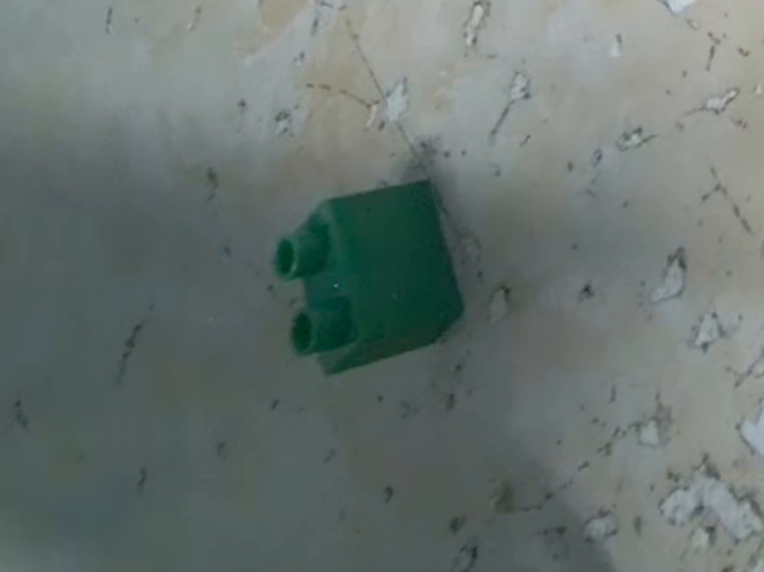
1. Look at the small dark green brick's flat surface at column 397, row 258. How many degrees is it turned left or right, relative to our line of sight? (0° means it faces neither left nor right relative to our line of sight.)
right by 20 degrees
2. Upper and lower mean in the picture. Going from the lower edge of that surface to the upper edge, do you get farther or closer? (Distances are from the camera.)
farther
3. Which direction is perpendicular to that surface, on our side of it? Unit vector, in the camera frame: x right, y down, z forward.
(0.32, -0.29, -0.90)
